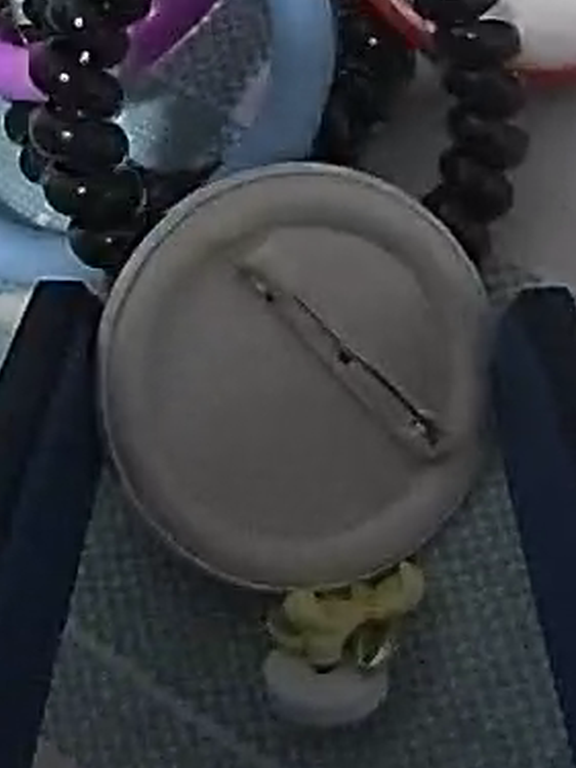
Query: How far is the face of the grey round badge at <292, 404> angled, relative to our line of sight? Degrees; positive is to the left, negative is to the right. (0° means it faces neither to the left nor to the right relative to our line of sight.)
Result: -1
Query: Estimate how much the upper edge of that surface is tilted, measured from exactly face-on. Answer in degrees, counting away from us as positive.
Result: 0
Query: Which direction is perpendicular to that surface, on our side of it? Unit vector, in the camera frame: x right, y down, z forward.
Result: [0.01, -0.01, -1.00]
